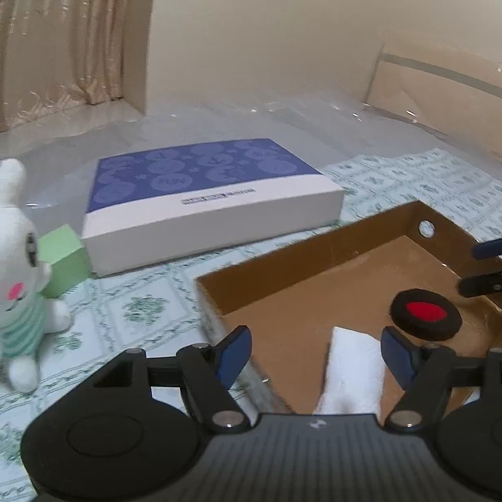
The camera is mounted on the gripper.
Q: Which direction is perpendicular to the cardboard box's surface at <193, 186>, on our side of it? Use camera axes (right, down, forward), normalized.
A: x=0.03, y=-0.79, z=-0.61
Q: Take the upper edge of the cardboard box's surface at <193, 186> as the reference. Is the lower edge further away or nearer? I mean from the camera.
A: nearer
